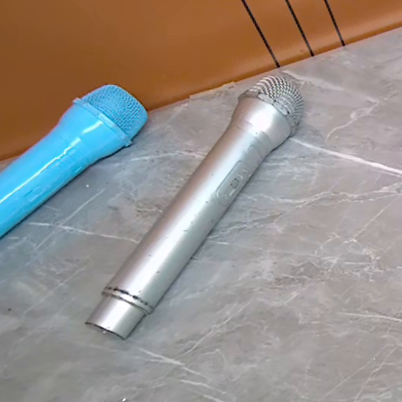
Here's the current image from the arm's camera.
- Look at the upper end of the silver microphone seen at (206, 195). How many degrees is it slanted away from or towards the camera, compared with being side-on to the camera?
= away from the camera by 19 degrees
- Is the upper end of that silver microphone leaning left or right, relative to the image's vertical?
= right
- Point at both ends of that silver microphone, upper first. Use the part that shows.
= (293, 78) and (104, 331)
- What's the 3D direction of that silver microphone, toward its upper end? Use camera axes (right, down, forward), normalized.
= x=0.52, y=-0.80, z=0.30
